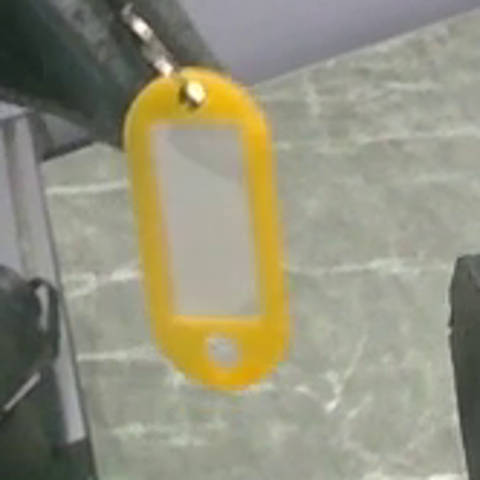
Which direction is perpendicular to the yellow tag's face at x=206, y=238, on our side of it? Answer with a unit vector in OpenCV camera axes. (-0.21, 0.29, -0.93)
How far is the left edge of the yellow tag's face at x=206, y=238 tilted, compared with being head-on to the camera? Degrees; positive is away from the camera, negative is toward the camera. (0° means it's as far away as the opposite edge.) 14
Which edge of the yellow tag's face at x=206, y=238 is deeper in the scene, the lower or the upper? The lower edge.
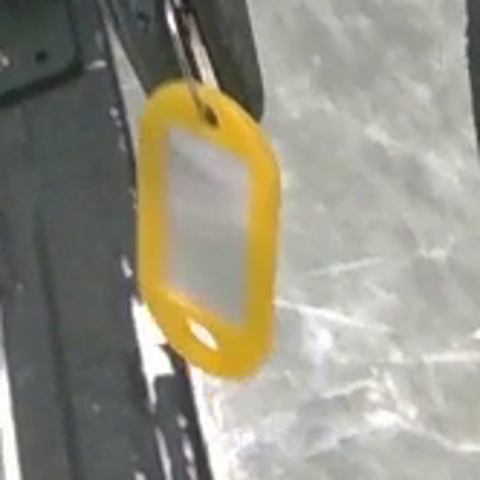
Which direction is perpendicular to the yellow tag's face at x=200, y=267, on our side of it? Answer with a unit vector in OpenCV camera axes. (-0.27, 0.57, -0.78)
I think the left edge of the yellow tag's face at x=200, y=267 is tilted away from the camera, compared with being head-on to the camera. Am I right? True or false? True.
